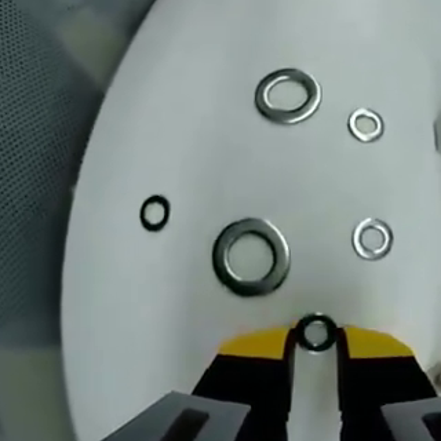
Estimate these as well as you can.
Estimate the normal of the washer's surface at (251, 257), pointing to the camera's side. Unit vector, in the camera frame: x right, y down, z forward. x=-0.27, y=-0.18, z=-0.95
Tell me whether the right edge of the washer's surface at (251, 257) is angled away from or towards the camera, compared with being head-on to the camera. Towards.
